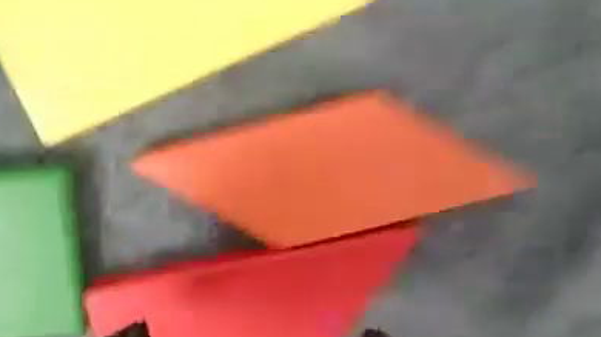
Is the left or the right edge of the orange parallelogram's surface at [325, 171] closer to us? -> The left edge.
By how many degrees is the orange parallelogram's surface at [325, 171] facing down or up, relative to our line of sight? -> 10 deg down.
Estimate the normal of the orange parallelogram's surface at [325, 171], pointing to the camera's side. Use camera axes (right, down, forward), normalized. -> [0.11, 0.16, -0.98]
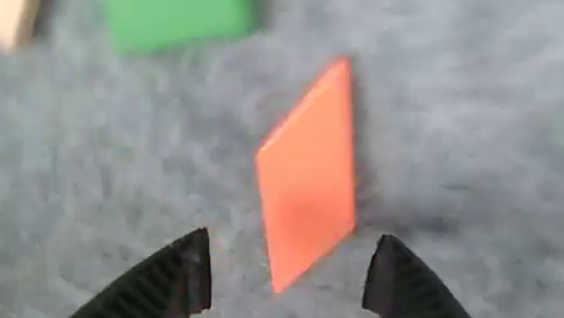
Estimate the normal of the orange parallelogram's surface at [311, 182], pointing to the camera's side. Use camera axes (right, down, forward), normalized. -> [0.03, 0.44, -0.90]
